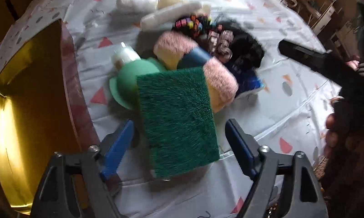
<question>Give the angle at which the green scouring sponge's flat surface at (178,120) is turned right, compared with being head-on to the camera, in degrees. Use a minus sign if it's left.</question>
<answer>10</answer>
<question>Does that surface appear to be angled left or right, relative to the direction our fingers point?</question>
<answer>Right</answer>
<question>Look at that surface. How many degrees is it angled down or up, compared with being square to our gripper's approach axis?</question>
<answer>Up by 29°</answer>
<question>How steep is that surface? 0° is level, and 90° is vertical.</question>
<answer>14°</answer>
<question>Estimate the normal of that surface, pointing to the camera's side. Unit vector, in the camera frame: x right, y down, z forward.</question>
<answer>[0.20, -0.04, -0.98]</answer>
